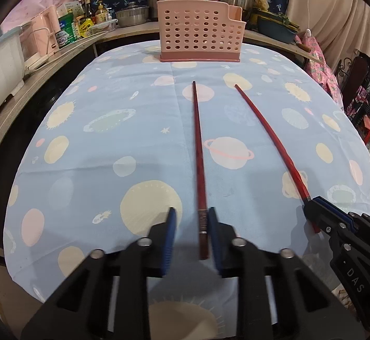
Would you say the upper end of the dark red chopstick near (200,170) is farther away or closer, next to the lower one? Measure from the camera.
farther away
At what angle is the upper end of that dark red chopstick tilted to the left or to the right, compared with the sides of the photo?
left by 3°
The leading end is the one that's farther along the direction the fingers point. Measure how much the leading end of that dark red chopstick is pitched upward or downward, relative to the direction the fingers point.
up by 44°
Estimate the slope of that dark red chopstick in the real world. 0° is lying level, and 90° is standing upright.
0°
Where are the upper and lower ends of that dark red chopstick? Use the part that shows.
(193,81) and (204,259)
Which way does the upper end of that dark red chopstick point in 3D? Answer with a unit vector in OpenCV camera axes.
x=0.00, y=-0.86, z=0.51
